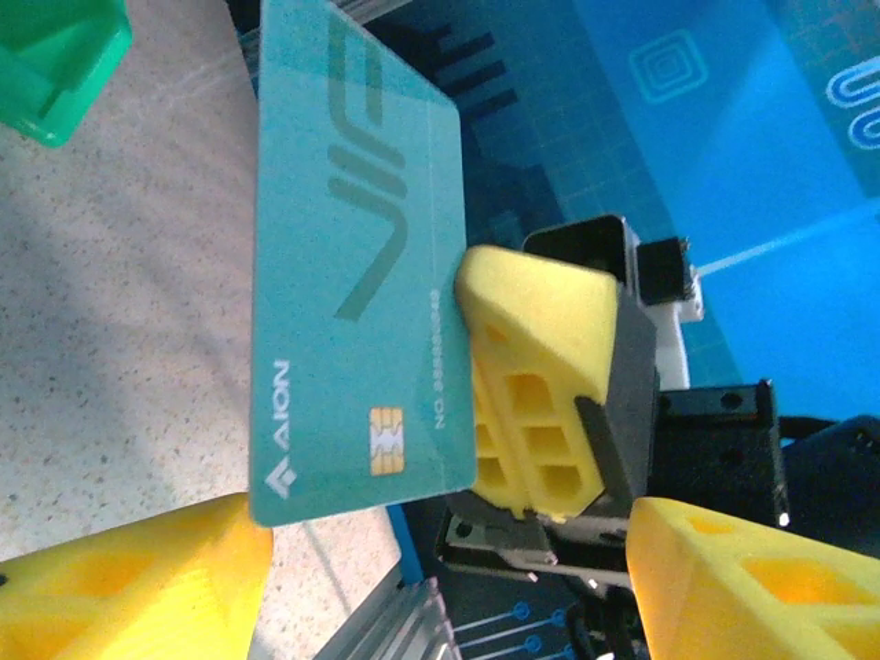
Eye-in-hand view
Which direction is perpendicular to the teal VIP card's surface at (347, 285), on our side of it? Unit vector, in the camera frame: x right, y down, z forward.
(0.80, -0.13, -0.59)
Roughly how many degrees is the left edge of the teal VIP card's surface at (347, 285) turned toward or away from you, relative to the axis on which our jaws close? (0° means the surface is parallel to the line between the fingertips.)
Toward by 54°
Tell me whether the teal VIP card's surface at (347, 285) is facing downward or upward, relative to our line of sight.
Up
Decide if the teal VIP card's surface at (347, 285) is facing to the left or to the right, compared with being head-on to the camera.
Right
